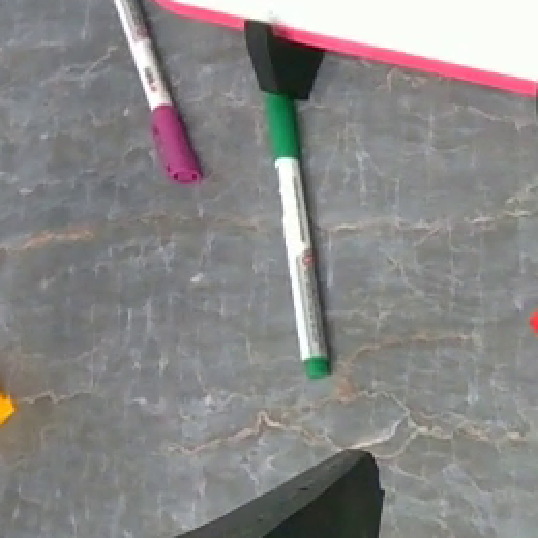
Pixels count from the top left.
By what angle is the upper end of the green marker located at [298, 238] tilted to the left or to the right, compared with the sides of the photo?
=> 8 degrees left.
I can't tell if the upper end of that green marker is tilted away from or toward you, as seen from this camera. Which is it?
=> Away.
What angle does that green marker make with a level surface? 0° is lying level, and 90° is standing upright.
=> 0 degrees.
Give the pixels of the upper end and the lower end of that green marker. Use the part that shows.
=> [279, 93] and [317, 376]
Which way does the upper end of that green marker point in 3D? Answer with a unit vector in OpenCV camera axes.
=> [-0.09, -0.93, 0.35]
